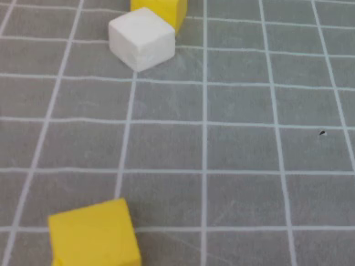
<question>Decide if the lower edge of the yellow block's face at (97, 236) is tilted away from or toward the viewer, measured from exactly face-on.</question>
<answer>Toward</answer>
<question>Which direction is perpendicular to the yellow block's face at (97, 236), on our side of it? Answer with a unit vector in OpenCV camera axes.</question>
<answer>x=0.05, y=-0.66, z=-0.75</answer>
